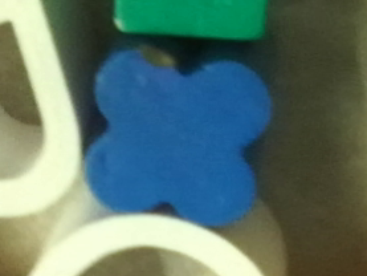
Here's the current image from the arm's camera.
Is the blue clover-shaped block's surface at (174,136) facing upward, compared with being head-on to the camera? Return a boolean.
false
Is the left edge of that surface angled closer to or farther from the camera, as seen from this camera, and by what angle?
farther from the camera by 8 degrees
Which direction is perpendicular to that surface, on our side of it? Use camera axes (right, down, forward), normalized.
(-0.12, 0.32, -0.94)
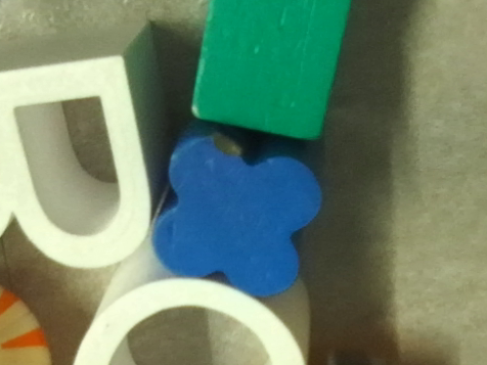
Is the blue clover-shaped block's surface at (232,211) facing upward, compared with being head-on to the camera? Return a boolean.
false
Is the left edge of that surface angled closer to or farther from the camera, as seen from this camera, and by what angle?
farther from the camera by 7 degrees
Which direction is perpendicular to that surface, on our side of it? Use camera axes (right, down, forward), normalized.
(-0.10, 0.33, -0.94)
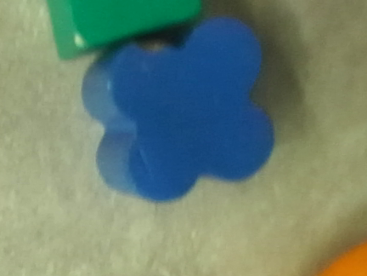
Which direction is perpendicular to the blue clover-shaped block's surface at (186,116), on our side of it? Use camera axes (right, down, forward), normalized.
(0.29, -0.03, -0.96)
